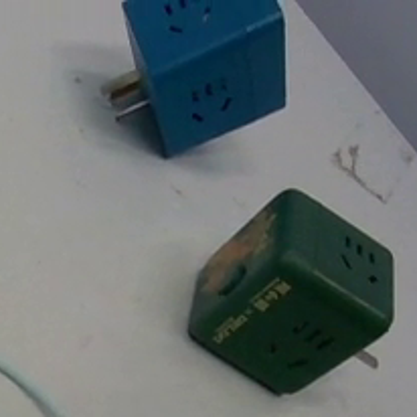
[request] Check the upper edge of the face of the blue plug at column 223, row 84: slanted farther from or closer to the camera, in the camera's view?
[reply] Closer
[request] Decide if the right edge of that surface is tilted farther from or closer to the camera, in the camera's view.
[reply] Farther
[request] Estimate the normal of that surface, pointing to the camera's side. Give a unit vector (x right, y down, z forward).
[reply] (0.26, 0.68, -0.68)
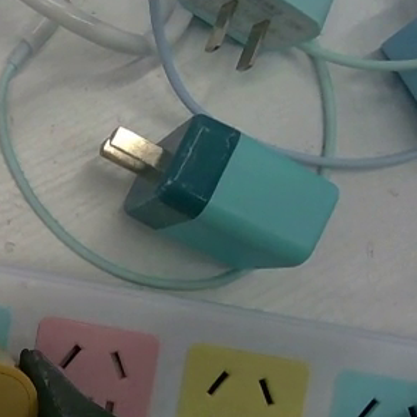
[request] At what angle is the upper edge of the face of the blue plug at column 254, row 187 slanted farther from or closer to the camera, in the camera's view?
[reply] Farther by 8°
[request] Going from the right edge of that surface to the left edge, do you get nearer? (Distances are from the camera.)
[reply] Yes
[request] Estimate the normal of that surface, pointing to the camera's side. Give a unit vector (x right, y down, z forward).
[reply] (0.41, -0.10, -0.91)
